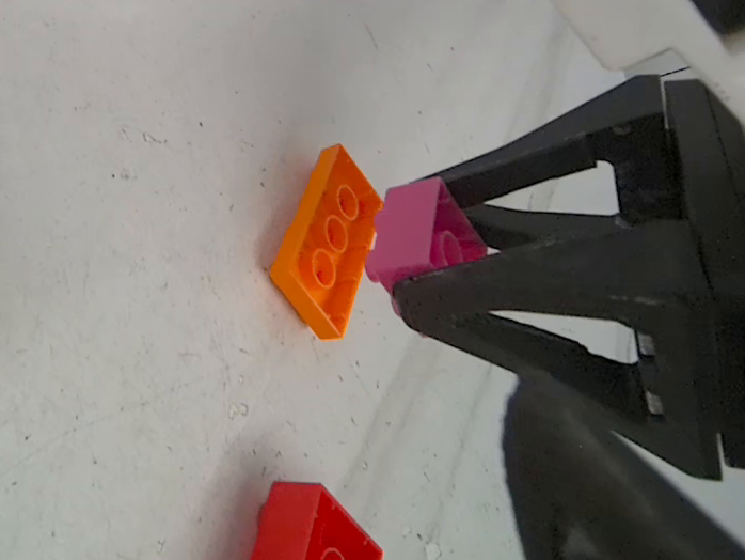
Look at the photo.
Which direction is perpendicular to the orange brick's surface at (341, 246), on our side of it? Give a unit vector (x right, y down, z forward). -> x=0.84, y=-0.08, z=-0.53
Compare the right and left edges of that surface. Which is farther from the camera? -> right
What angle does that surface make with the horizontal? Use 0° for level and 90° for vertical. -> 5 degrees
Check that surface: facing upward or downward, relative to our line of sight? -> up
